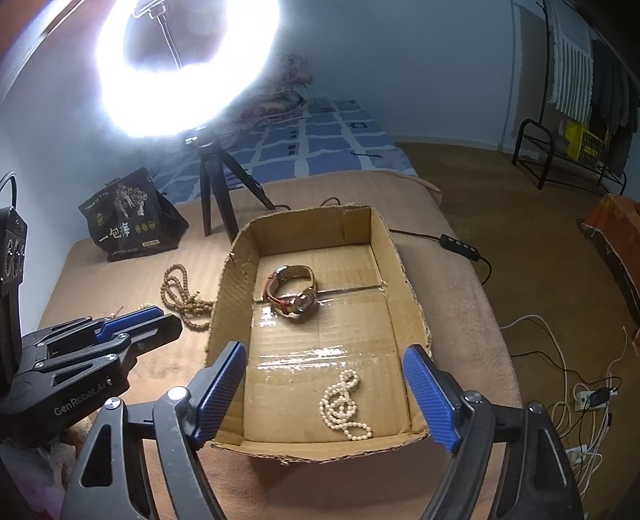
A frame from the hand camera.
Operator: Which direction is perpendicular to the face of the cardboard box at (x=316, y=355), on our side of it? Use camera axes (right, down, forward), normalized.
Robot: [-0.13, -0.70, -0.71]
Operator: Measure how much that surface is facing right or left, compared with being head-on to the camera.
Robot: 9 deg left
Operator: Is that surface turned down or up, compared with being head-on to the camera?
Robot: Up
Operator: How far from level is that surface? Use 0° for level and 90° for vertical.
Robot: 1 deg
